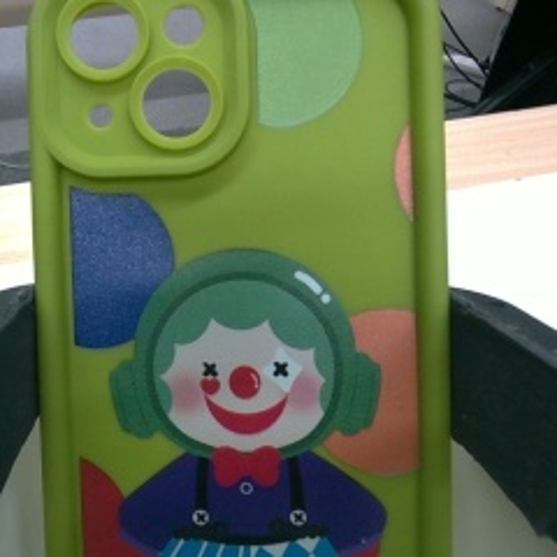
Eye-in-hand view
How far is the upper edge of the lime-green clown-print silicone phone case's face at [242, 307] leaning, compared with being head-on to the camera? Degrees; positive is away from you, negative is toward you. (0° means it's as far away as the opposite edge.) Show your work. Normal (right, down, forward): x=0.14, y=0.02, z=-0.99
Result: -4
